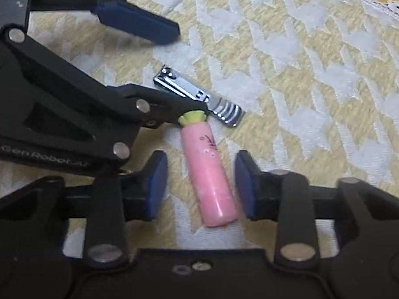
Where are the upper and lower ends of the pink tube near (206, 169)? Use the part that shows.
(189, 112) and (222, 225)

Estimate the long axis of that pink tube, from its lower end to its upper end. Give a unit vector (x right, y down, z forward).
x=-0.25, y=-0.90, z=0.36

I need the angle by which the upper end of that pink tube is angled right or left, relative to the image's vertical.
16 degrees left

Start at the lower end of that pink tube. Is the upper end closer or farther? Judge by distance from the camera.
Farther

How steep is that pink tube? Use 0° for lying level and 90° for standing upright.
1 degree

